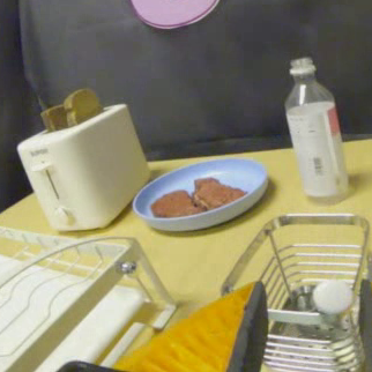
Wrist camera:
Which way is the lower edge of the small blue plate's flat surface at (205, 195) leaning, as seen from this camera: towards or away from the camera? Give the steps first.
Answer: Normal (right, down, forward): x=-0.36, y=-0.83, z=-0.41
Result: towards the camera
